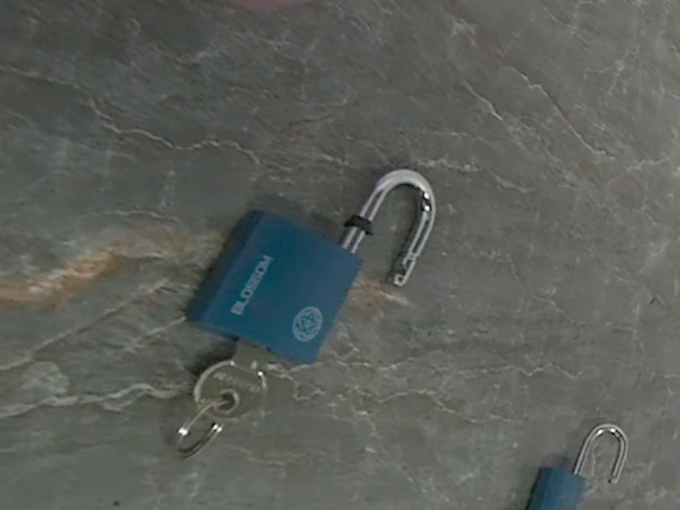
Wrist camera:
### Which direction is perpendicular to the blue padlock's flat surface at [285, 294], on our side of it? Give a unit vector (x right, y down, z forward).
x=0.56, y=0.02, z=-0.83

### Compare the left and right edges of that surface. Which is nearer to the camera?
the left edge

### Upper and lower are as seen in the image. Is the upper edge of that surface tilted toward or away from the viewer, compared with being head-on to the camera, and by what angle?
3 degrees toward the viewer

